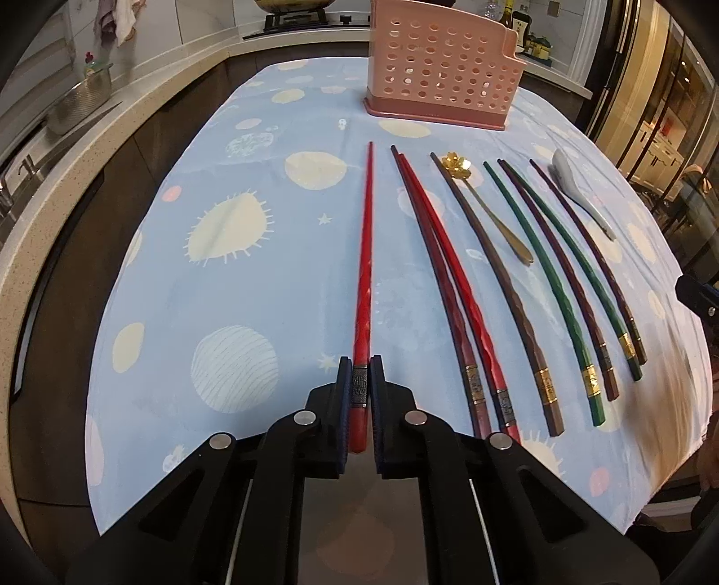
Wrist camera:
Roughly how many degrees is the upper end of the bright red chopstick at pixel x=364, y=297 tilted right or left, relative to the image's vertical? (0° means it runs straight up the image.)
right by 3 degrees
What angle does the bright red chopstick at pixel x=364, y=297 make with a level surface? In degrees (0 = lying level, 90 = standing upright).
3 degrees
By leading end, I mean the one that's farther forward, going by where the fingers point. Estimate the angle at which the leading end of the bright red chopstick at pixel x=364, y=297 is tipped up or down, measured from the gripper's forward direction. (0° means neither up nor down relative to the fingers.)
up by 42 degrees
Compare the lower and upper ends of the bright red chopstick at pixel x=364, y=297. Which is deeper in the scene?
upper
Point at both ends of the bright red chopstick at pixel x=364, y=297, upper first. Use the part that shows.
x=370, y=141 and x=357, y=452
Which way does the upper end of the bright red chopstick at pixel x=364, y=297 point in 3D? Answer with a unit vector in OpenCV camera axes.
[0.05, -0.84, 0.54]
